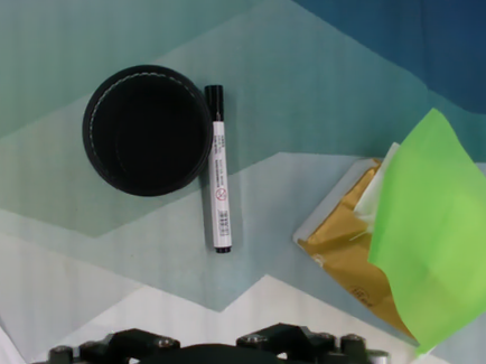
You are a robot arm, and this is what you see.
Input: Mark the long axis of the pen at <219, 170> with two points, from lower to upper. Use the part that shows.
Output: <221, 252> and <216, 85>
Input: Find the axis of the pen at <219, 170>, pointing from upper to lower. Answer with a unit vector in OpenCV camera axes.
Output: x=0.02, y=1.00, z=0.03
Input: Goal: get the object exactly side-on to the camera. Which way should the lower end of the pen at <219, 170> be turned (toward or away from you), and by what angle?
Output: 0°
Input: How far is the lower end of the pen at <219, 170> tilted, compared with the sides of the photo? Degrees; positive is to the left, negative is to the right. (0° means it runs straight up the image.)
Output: -1
